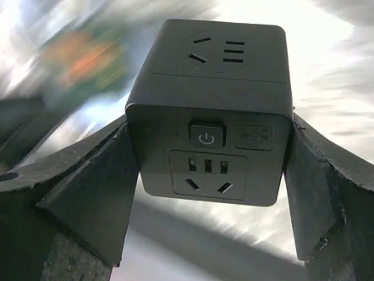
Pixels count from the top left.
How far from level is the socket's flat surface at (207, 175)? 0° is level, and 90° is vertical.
25°
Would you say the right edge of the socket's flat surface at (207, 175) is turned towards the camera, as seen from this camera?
yes
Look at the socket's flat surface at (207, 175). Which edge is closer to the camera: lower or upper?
the upper edge
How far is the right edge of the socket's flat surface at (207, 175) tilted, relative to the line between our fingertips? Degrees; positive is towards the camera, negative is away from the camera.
6
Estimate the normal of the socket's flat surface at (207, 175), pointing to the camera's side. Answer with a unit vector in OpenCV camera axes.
x=-0.19, y=0.74, z=-0.64
